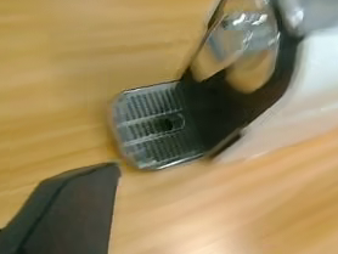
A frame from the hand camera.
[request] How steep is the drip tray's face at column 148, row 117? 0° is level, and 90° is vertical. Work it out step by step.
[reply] Normal (right, down, forward): x=0.31, y=-0.34, z=-0.89
Up: x=0.28, y=-0.35, z=-0.89
Result: 2 degrees
